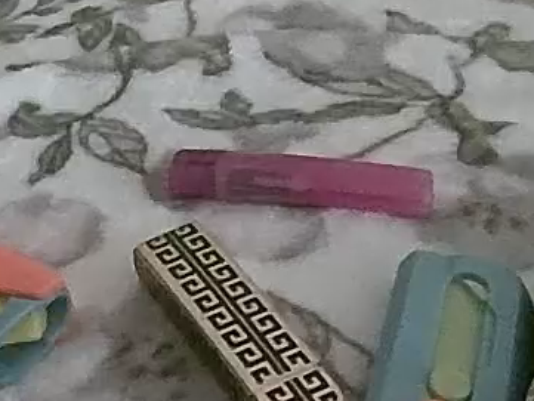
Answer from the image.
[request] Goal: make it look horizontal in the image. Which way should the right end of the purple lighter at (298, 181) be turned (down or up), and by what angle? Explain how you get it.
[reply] Ends: right (435, 196); left (160, 174)
Result: turn it up by 5 degrees
